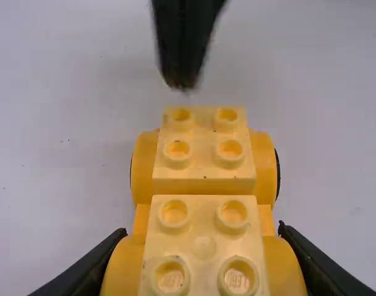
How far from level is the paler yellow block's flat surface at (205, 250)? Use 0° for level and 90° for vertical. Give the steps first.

Normal (right, down, forward): [0.00, -0.62, -0.79]
Up: [-0.04, -0.63, -0.78]
Result: 3°.

